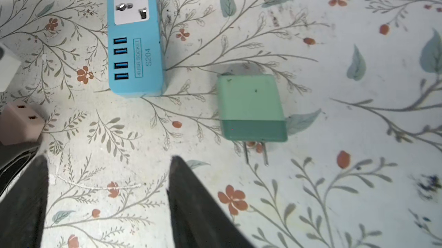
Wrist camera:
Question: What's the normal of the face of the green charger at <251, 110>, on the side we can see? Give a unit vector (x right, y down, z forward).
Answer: x=0.08, y=-0.01, z=-1.00

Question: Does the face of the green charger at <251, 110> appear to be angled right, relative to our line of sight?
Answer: yep

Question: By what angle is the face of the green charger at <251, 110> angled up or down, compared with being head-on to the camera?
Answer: up by 4°

